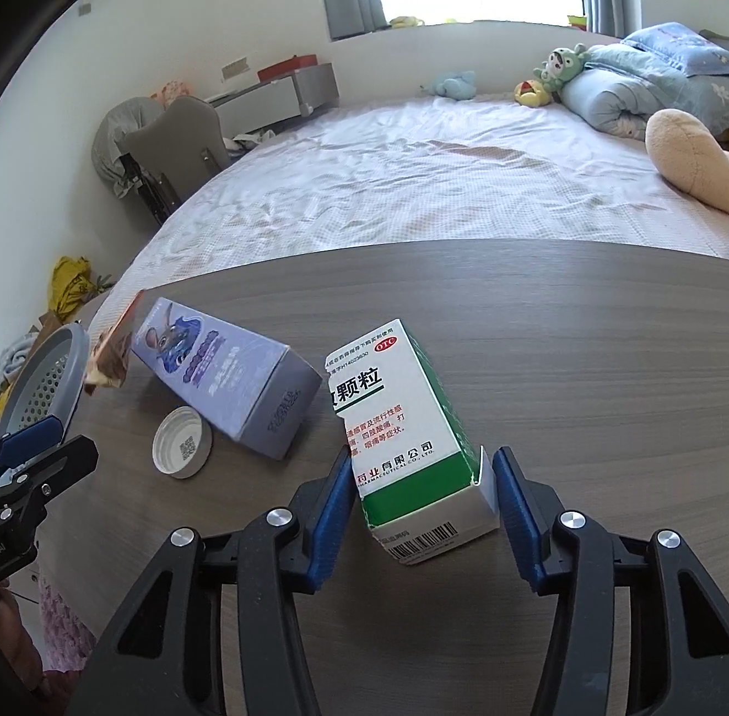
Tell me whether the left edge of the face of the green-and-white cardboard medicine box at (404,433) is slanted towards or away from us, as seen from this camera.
Away from us

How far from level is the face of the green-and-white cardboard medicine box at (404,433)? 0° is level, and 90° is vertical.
10°

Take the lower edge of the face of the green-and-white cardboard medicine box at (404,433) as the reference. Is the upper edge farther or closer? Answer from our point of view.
Farther

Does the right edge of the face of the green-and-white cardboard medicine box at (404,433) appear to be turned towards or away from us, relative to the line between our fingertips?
Towards us

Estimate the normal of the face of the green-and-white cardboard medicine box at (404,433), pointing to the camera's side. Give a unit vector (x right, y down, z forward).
x=-0.42, y=-0.62, z=-0.66

